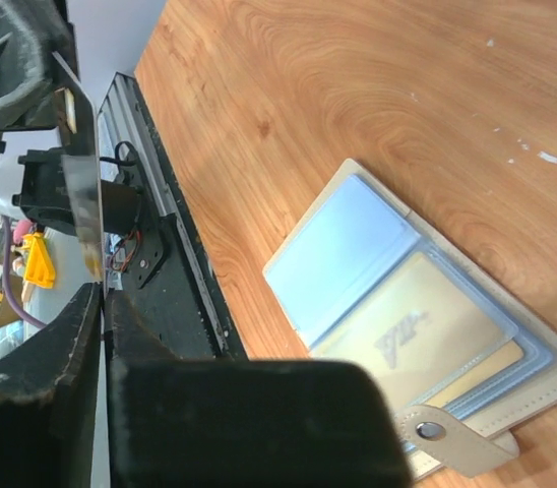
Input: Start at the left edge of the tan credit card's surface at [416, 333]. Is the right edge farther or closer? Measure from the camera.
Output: closer
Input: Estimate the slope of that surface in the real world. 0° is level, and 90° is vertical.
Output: 0 degrees
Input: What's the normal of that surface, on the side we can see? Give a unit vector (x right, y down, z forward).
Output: x=-0.72, y=-0.18, z=-0.67
